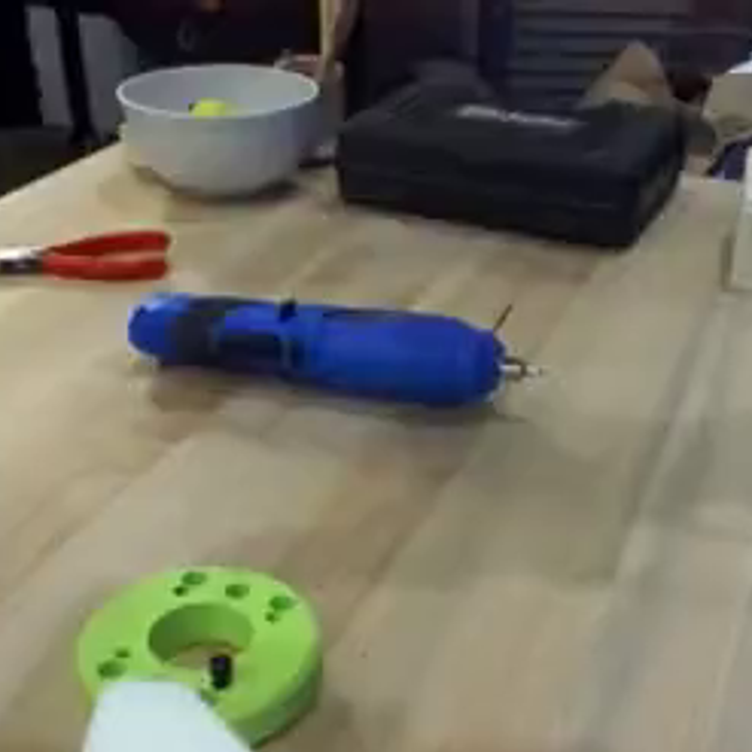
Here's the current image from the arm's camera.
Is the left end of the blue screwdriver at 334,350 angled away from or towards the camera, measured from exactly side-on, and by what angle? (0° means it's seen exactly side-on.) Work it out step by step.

Ends: left 129,320; right 533,378
Axis, right to left (right, down, forward): (-0.95, -0.14, 0.29)
Result: 20° away

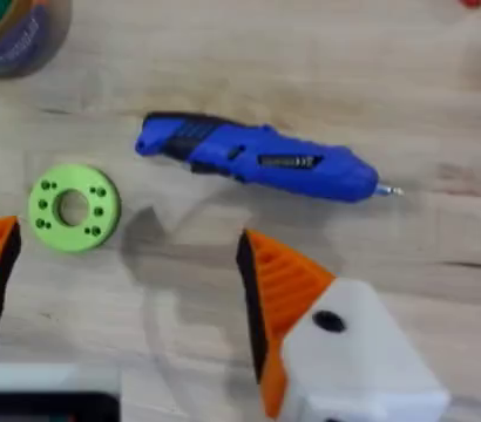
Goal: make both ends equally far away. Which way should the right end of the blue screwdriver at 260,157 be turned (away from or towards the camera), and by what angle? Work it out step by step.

Ends: right 401,193; left 140,126
Axis, left to right (right, down, forward): (0.96, 0.29, 0.01)
Result: turn it 1° towards the camera

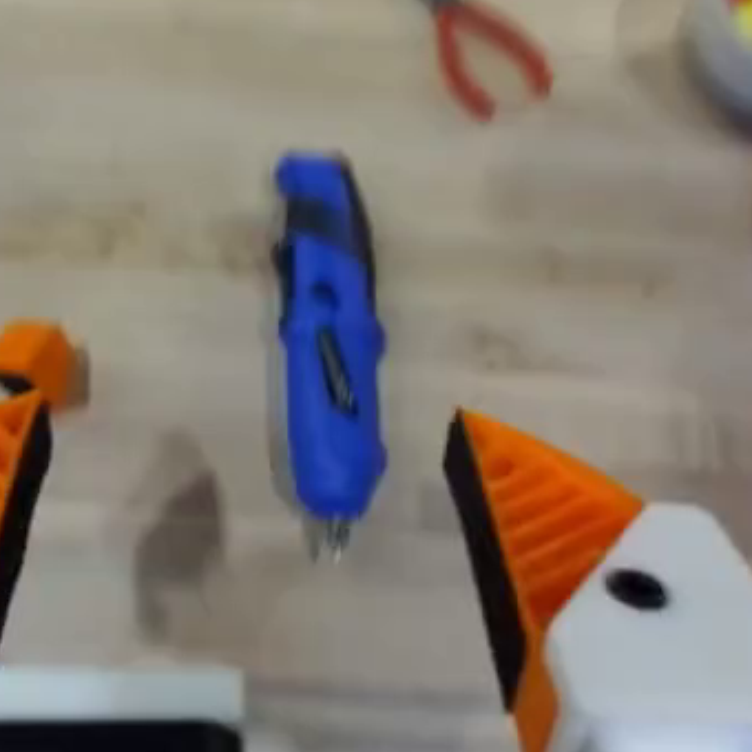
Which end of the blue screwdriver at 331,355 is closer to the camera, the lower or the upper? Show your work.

Ends: lower 341,558; upper 320,151
Axis, upper to lower (right, down, forward): (0.06, 0.95, -0.32)
Result: lower

